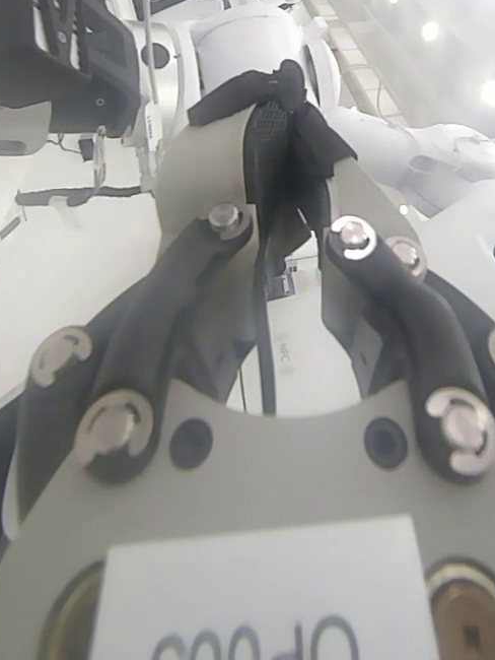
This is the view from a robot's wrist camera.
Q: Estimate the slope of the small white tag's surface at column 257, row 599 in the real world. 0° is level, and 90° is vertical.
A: 86°
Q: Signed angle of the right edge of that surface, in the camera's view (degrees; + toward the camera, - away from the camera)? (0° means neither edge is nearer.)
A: 3
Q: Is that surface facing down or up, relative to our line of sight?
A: Up
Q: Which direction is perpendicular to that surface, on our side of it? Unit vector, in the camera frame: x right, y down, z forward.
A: (-0.06, -0.54, -0.84)
